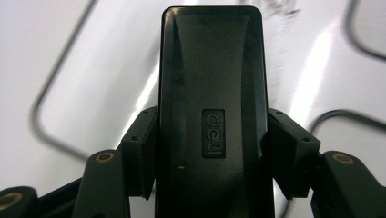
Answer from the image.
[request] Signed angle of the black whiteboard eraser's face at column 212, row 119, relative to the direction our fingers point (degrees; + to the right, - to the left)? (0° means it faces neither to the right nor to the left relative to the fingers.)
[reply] -2
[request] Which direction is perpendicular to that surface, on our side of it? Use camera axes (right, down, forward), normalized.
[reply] [-0.03, -0.15, -0.99]
